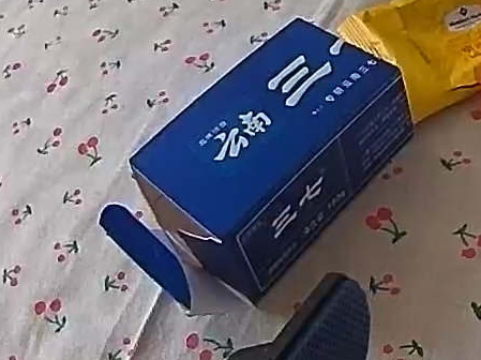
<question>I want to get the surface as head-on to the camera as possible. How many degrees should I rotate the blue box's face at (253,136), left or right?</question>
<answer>Turn it right by 11 degrees</answer>
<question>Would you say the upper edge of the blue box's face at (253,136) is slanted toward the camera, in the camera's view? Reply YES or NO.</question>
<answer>NO</answer>
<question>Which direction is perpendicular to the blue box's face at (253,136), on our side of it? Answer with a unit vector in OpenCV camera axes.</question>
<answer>[-0.17, -0.61, -0.77]</answer>
